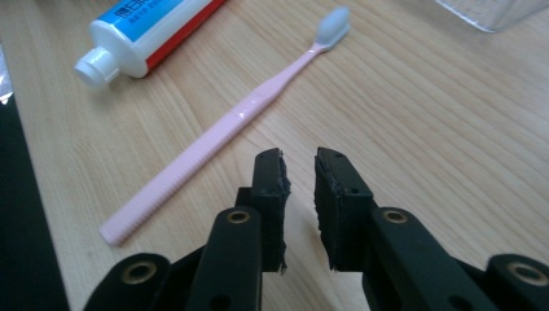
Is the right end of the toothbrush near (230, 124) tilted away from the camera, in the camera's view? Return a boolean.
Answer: true
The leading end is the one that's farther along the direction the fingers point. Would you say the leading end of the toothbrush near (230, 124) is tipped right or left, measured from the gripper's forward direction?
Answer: right
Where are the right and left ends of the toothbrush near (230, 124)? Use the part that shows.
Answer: (352, 15) and (103, 238)
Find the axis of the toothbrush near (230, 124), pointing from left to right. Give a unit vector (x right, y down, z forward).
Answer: [0.66, -0.67, 0.33]
